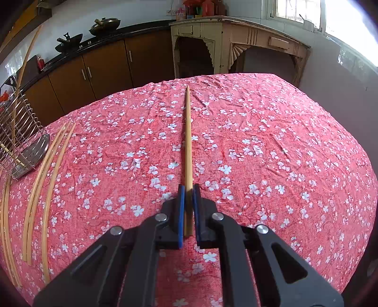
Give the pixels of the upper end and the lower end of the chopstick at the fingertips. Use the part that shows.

(x=188, y=85) and (x=188, y=236)

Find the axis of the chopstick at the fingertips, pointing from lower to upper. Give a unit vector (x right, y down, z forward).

[-0.01, -0.76, 0.65]

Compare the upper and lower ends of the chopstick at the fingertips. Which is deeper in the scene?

The upper end

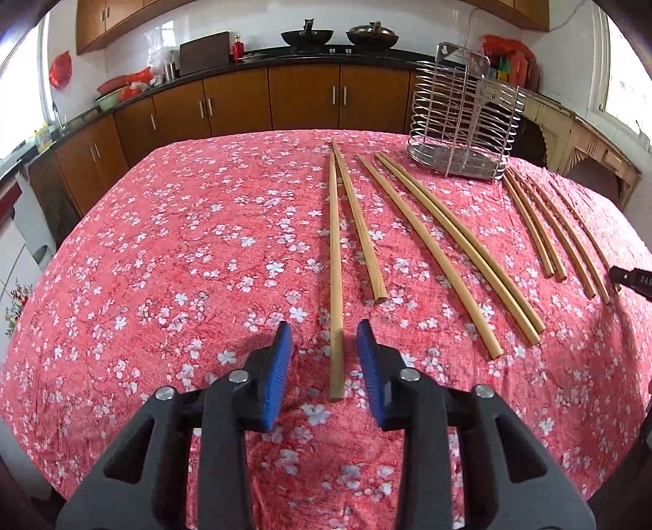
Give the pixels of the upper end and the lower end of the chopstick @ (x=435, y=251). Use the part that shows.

(x=358, y=154) and (x=498, y=357)

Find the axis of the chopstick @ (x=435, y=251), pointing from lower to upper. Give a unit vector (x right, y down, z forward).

[-0.23, -0.72, 0.66]

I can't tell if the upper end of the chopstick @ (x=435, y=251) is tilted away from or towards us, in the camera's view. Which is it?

Away from us

